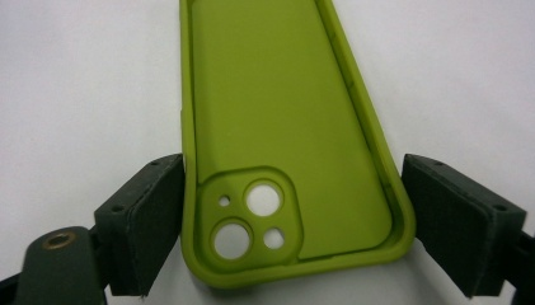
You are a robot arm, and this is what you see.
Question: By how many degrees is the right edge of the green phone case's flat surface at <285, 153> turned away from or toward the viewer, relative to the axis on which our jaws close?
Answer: 0°.

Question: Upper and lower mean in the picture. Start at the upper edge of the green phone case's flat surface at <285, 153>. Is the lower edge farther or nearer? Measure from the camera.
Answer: Nearer.

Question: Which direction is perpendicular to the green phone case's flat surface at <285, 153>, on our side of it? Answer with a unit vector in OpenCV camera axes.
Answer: [0.01, -0.42, -0.91]

